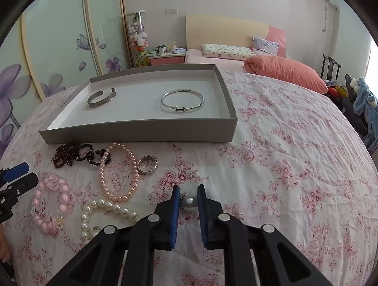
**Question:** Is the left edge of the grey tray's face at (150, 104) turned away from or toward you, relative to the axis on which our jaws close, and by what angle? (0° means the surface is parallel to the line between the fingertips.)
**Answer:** away by 2 degrees

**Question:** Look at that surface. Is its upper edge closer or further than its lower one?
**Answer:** further

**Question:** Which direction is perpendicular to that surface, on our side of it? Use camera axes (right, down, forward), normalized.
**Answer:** [-0.02, -0.66, -0.75]

